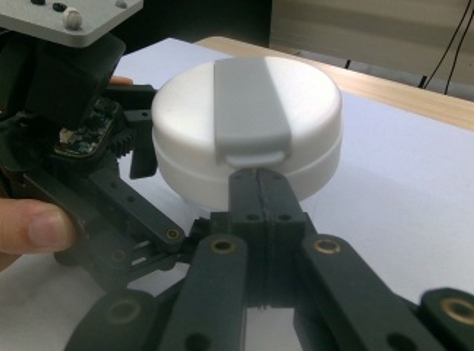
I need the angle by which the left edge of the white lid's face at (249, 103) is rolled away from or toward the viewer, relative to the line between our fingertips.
Away by 4°.
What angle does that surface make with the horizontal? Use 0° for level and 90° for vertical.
1°.
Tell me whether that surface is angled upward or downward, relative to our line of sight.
Up.
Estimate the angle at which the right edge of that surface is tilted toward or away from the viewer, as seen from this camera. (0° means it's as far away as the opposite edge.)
Toward by 2°.
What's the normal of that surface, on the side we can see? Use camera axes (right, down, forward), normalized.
(-0.04, -0.73, -0.68)
